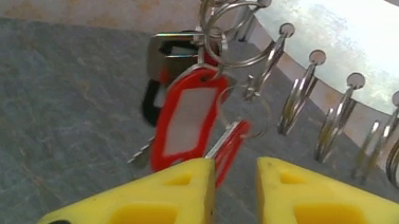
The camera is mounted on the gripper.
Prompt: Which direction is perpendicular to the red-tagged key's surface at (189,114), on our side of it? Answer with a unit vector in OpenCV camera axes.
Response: [0.37, 0.58, -0.73]

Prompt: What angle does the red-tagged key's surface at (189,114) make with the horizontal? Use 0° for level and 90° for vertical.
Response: 87 deg

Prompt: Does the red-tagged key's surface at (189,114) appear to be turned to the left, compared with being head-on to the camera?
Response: No

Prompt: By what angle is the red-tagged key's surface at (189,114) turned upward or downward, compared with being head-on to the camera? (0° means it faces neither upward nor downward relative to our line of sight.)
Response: Down by 39 deg

